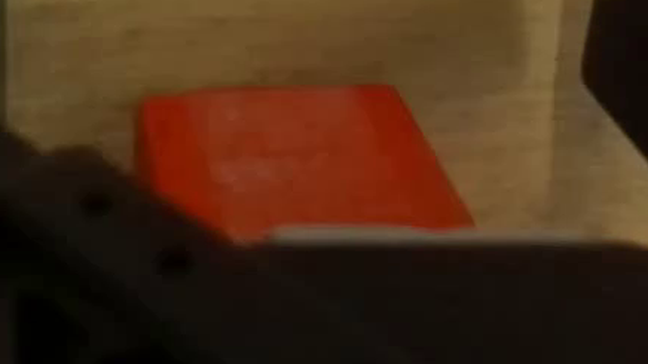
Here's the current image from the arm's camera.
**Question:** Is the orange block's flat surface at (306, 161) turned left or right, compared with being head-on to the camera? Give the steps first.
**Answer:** Normal (right, down, forward): x=0.10, y=-0.82, z=-0.57
Result: Right

